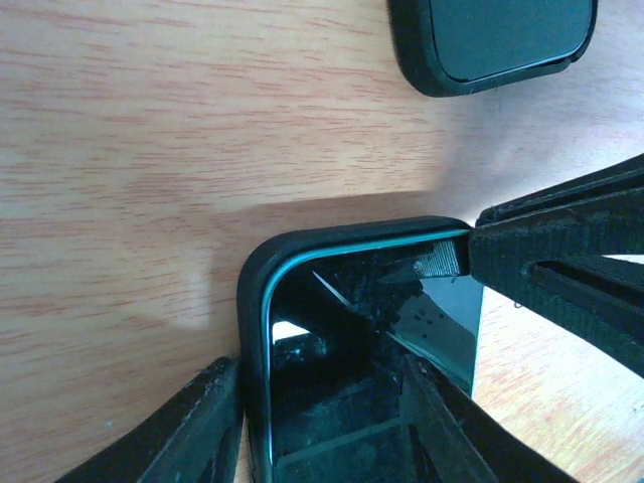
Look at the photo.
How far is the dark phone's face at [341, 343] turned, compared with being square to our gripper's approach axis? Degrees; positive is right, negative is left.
31
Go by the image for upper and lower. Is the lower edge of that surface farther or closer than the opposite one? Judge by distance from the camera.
Farther.
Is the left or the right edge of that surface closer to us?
The left edge.
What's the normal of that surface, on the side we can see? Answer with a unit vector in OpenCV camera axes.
(0.49, 0.19, -0.85)
